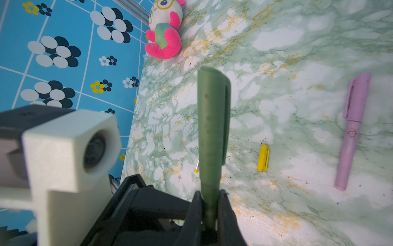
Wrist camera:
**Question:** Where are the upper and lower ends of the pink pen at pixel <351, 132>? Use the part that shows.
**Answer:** <362, 72> and <340, 190>

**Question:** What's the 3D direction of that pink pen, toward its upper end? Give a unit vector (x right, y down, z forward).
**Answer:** (0.22, -0.97, -0.02)

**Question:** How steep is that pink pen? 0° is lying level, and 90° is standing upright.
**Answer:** 0°

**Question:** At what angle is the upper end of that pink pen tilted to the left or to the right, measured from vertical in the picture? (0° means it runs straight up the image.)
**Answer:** right by 11°

